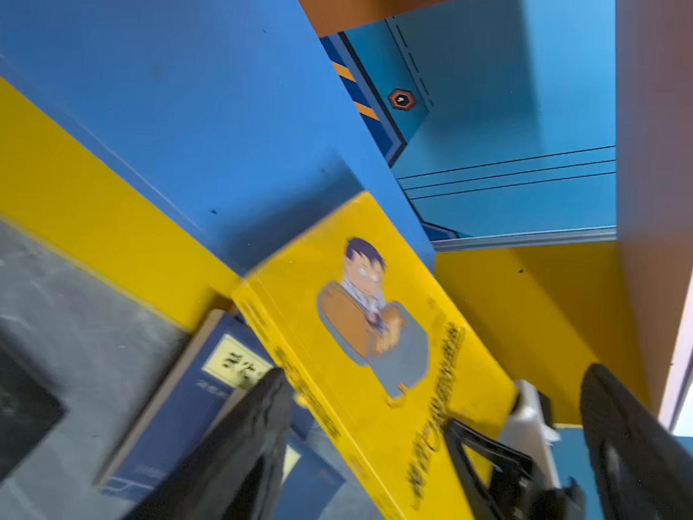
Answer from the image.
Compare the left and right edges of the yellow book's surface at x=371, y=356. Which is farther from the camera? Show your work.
Normal (right, down, forward): [0.61, -0.34, -0.72]
Result: Right.
